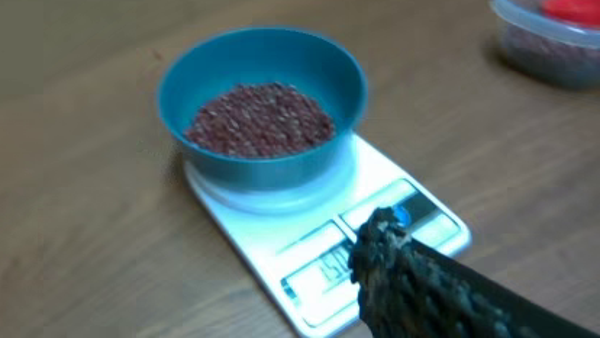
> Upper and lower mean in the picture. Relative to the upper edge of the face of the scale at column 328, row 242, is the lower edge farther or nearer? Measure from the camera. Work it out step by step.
Normal (right, down, forward): x=0.06, y=-0.58, z=-0.81
Result: nearer
